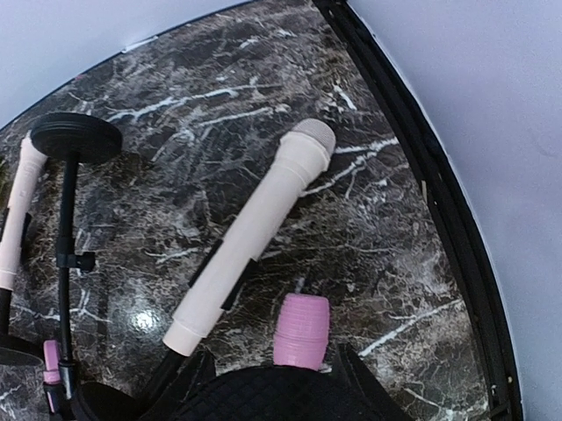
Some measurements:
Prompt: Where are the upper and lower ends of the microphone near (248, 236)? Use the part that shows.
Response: (323, 122) and (173, 350)

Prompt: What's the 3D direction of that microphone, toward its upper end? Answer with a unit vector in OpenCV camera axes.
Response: (0.51, -0.80, 0.33)

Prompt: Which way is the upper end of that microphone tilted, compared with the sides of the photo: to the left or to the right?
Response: Right.

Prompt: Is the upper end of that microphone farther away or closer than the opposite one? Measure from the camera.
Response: Farther away.

